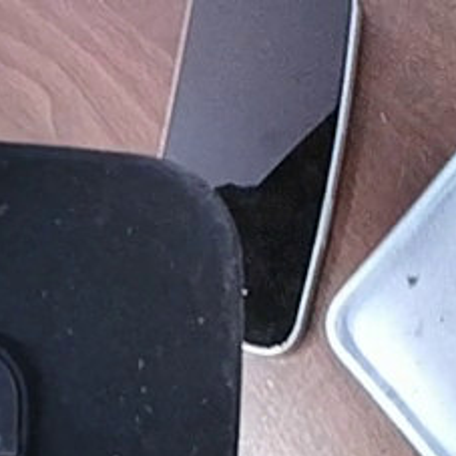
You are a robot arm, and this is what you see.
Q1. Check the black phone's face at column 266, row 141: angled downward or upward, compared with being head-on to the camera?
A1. up

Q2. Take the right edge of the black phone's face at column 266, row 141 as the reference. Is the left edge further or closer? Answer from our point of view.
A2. further

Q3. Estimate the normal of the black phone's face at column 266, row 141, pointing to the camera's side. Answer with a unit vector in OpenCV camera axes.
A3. [-0.37, -0.33, -0.87]

